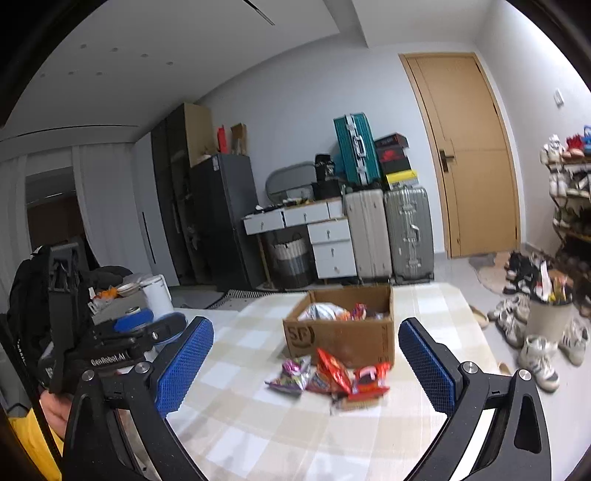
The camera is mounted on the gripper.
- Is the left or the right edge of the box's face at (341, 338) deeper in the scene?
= left
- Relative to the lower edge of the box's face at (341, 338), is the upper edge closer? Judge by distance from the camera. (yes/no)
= yes
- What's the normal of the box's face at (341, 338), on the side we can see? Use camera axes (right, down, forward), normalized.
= x=-0.43, y=0.15, z=-0.89
